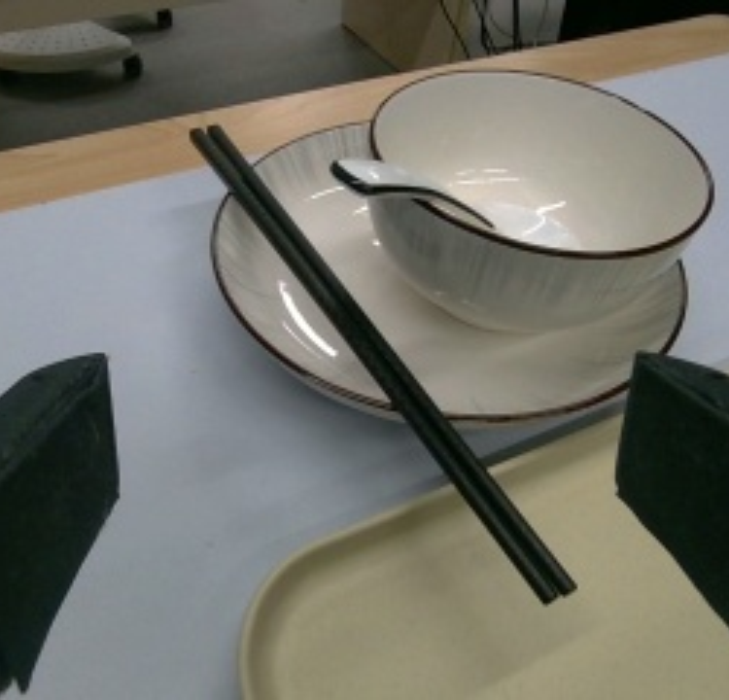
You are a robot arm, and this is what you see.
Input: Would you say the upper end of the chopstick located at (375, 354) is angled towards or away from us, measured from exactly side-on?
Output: Away.
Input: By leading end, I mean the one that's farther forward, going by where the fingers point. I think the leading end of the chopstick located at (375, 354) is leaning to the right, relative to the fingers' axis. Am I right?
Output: No.
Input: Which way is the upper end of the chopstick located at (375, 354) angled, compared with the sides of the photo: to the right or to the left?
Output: Left.
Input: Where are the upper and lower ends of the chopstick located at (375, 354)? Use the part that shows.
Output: (199, 125) and (562, 598)
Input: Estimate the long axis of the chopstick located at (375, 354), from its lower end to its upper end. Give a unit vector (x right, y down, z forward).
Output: (-0.52, -0.69, 0.51)
